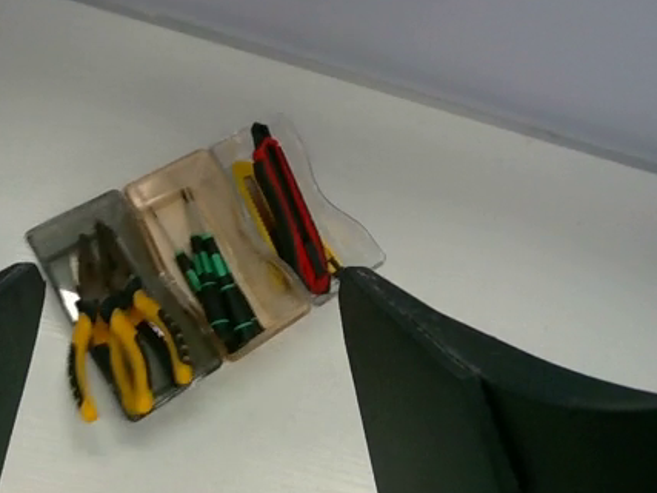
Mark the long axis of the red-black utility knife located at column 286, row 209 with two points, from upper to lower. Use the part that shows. column 254, row 124 and column 319, row 296
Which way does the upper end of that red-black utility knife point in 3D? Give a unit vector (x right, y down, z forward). (-0.35, -0.94, -0.07)
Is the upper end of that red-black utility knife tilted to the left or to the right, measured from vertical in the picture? Left.
